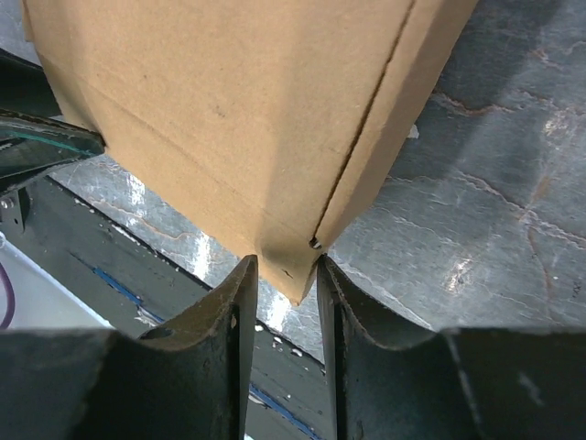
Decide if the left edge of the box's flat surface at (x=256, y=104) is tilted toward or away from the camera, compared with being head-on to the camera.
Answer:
Away from the camera
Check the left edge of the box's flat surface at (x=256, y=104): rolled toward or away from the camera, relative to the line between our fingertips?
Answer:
Away from the camera
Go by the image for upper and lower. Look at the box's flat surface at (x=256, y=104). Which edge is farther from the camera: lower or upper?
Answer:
The lower edge
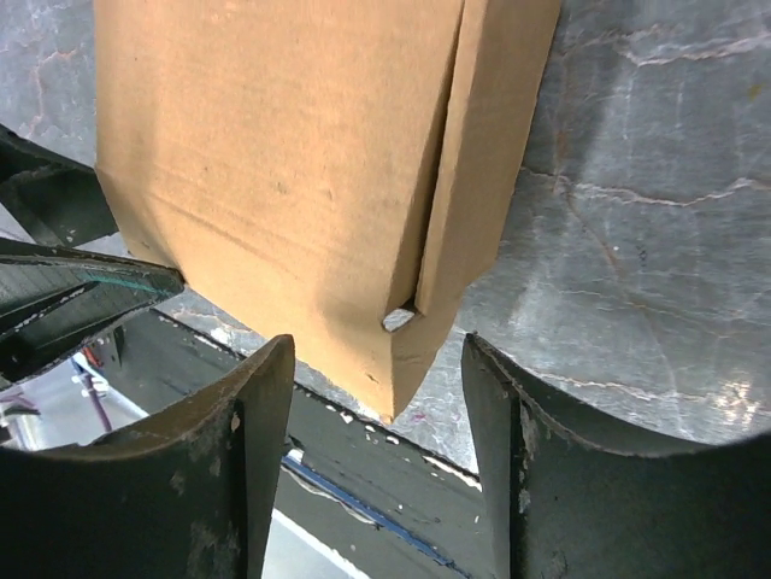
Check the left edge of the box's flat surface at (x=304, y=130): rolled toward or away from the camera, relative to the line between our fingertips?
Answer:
Away from the camera
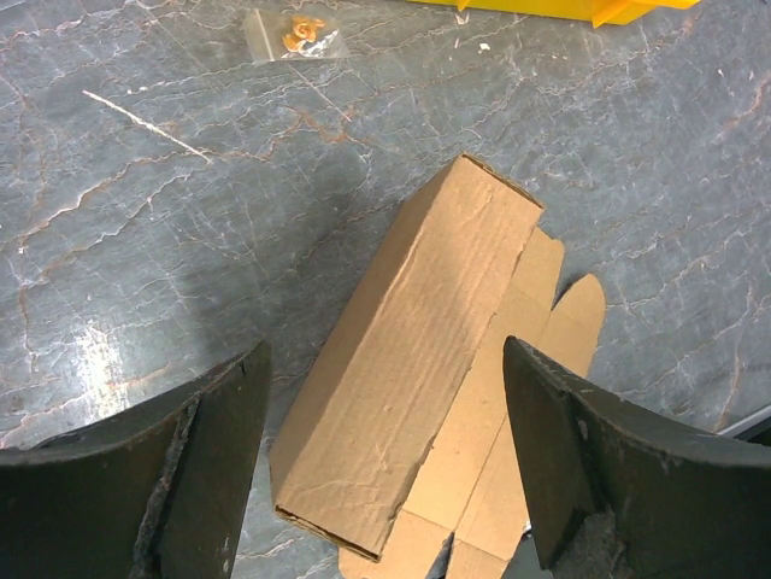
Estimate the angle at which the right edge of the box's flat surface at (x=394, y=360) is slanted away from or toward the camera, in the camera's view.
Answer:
Away from the camera by 16°
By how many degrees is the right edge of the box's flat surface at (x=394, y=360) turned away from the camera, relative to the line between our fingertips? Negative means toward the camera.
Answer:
16
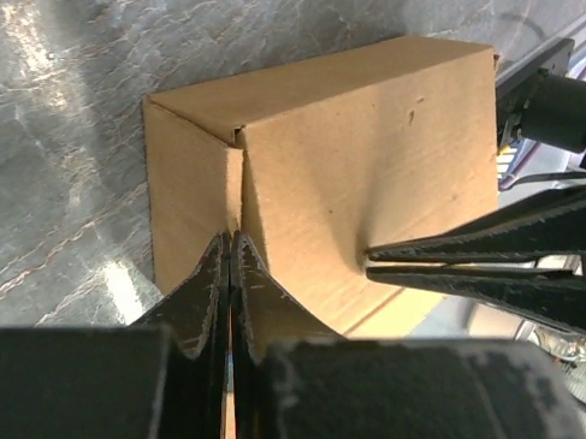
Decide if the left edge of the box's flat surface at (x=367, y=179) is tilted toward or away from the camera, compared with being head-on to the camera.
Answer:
Toward the camera
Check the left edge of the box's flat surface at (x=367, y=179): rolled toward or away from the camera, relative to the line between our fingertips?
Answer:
Toward the camera
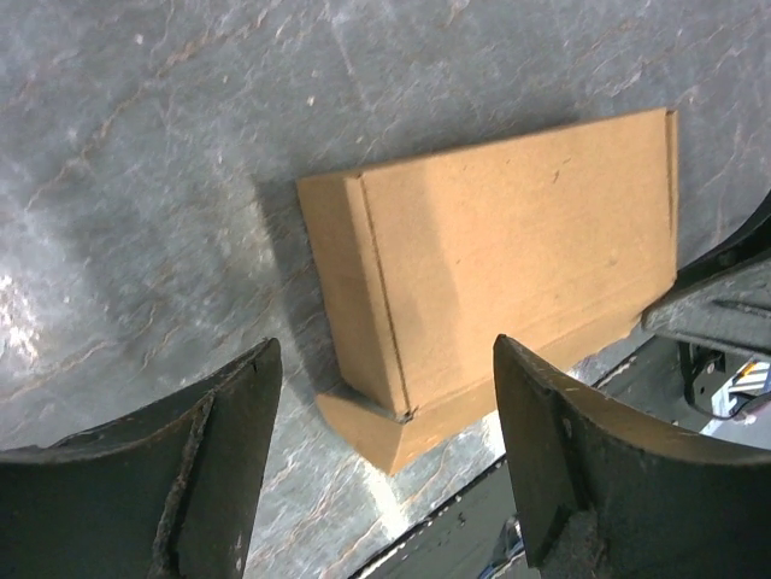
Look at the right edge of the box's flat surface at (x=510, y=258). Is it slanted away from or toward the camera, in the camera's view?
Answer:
Away from the camera
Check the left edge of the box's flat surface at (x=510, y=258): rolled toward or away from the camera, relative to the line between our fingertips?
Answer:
Toward the camera
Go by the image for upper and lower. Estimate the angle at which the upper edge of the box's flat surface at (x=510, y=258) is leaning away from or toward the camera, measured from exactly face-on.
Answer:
Toward the camera by 6°
